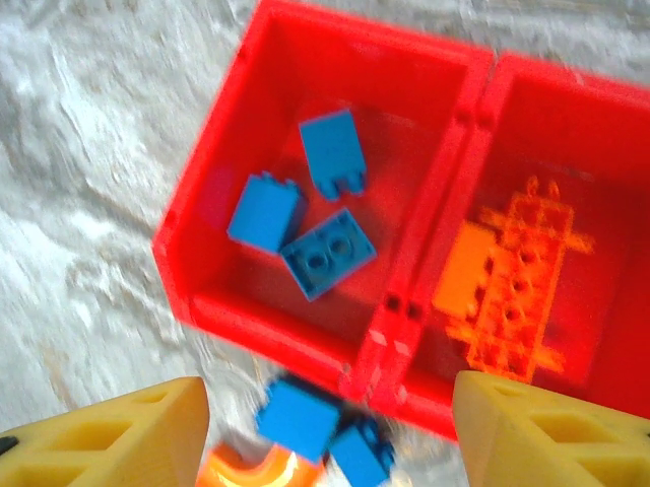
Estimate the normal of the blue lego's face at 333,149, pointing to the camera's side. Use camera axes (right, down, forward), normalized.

[-0.15, -0.14, -0.98]

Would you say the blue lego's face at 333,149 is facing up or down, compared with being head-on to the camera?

up

